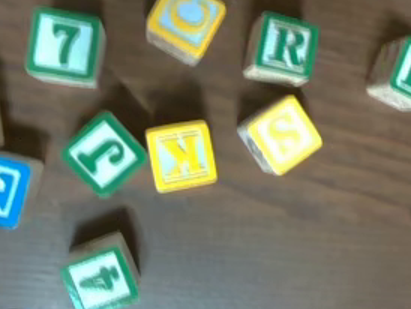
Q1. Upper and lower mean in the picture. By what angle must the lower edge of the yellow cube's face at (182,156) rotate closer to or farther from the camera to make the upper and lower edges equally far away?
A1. turn it closer to the camera by 4°

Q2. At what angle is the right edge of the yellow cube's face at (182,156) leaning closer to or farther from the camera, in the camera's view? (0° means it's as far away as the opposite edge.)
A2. farther from the camera by 4°

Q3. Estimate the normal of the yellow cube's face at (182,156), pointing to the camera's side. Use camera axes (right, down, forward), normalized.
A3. x=0.12, y=0.07, z=-0.99

